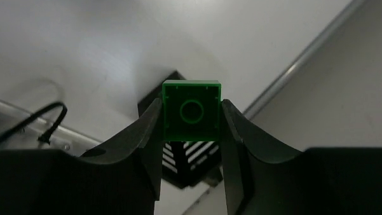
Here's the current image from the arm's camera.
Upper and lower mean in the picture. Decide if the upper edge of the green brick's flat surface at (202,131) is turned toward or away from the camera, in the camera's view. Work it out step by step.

Normal (right, down, forward): (0.02, 0.21, -0.98)
Result: Toward the camera

